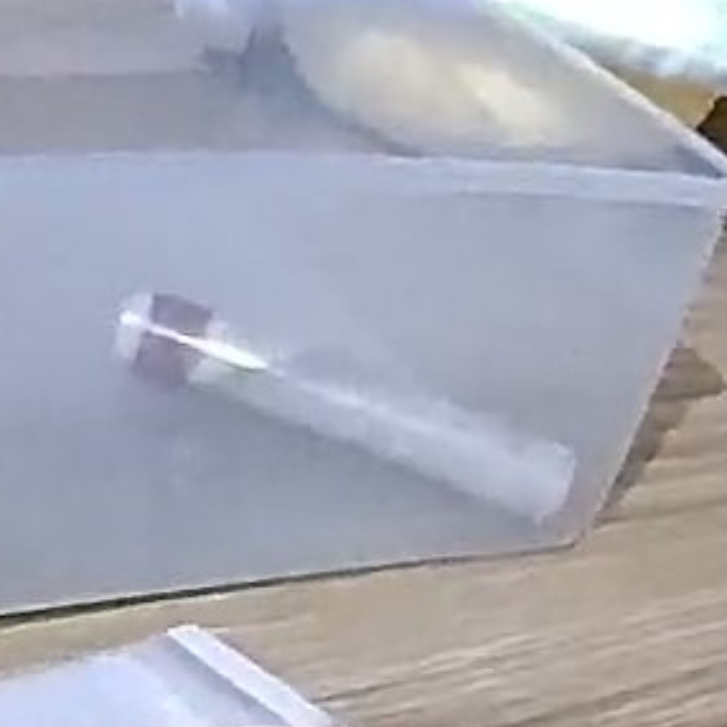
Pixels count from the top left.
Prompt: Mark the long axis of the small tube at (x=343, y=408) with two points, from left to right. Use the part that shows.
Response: (x=115, y=325) and (x=569, y=498)

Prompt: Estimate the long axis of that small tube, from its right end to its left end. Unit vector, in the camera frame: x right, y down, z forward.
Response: x=-0.67, y=-0.26, z=-0.70

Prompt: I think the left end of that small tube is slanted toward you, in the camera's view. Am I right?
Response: yes

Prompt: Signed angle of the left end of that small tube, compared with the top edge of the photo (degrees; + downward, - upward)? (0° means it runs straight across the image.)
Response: -21

